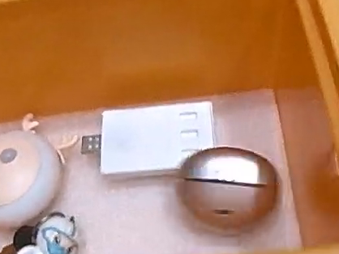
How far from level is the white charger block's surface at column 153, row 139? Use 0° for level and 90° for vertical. 2°
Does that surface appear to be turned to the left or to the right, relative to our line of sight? to the left
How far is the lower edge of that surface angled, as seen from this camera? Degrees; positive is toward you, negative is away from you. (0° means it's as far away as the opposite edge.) 29
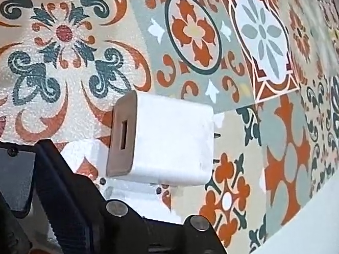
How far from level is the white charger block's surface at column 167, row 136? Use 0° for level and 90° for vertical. 3°
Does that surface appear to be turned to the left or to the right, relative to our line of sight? to the right
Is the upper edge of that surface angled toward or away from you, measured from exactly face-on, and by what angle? 10° away from me
